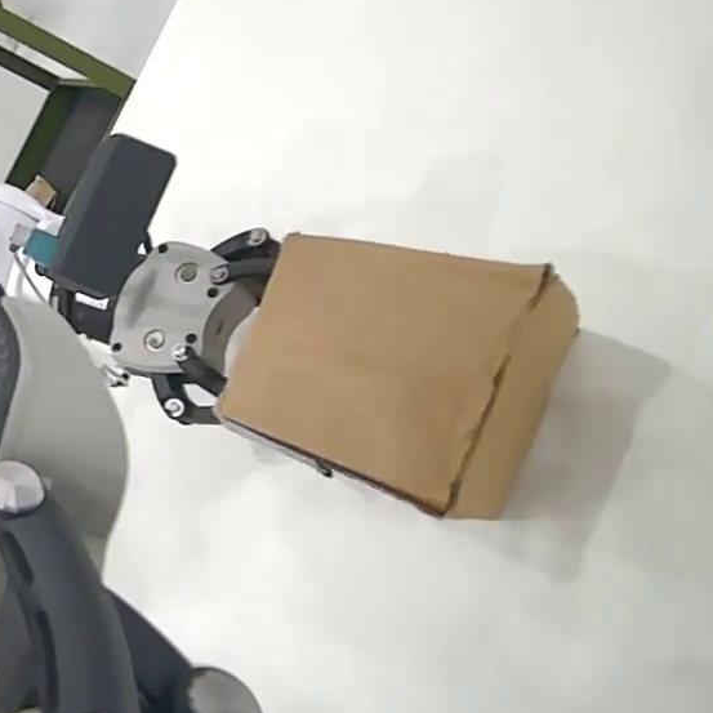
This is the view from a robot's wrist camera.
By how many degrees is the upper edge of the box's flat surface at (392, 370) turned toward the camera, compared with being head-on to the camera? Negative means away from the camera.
-11

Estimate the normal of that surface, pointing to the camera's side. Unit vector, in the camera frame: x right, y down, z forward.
[-0.16, -0.20, -0.97]

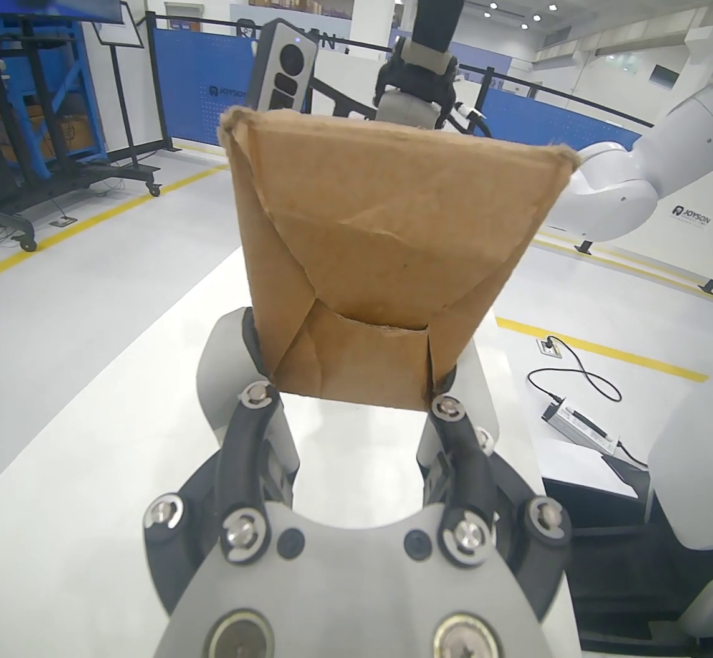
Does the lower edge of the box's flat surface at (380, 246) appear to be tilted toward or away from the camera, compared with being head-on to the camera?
away from the camera

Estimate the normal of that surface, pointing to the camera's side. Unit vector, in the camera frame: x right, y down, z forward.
[-0.07, 0.60, -0.80]

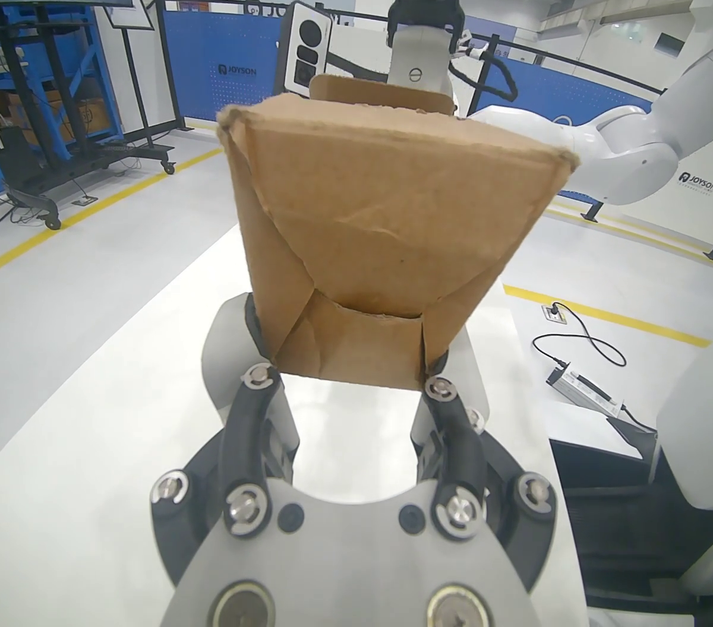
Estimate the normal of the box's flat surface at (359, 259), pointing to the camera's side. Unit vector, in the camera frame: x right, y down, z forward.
[-0.09, 0.70, -0.70]

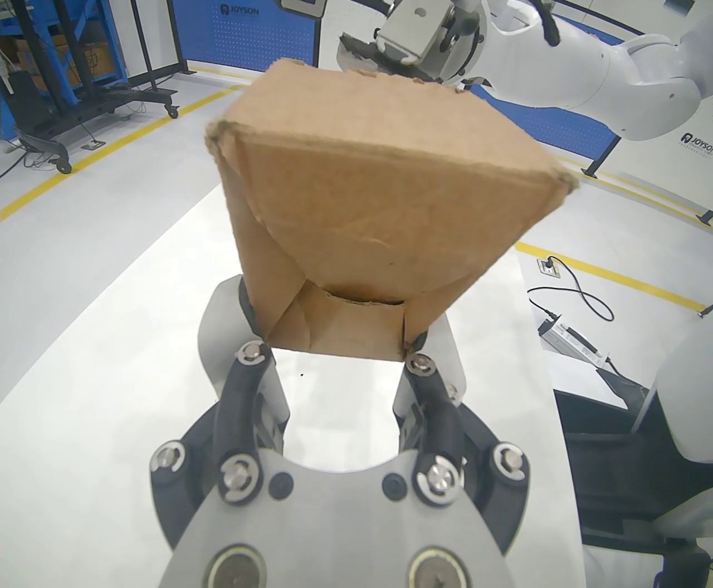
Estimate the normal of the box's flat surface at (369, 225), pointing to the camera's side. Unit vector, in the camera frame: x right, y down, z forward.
[-0.04, 0.78, -0.62]

